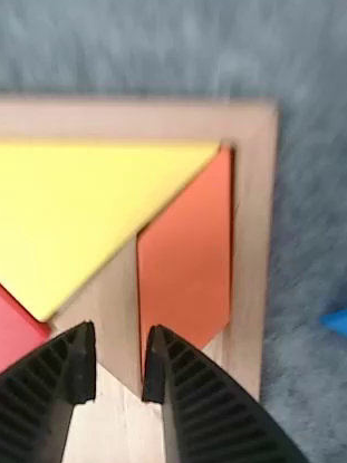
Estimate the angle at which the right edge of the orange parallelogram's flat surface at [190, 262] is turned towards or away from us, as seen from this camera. 7 degrees away.
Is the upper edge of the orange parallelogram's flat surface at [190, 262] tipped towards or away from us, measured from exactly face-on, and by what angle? 11 degrees towards.
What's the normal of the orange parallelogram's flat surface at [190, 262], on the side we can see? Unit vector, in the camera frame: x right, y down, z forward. x=0.08, y=0.13, z=-0.99
